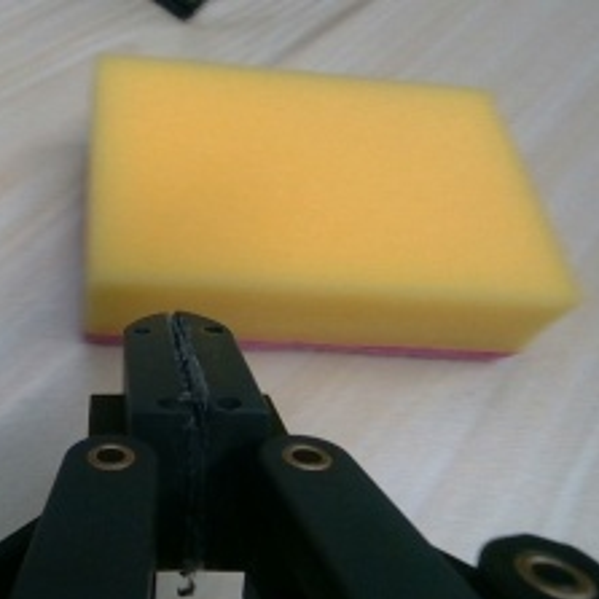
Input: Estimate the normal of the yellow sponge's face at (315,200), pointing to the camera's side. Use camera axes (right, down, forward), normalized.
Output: x=0.34, y=-0.48, z=-0.81
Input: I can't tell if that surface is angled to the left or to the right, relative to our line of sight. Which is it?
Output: to the right
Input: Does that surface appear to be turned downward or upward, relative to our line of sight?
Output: upward
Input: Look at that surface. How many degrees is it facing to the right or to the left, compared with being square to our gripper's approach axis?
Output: to the right by 6°
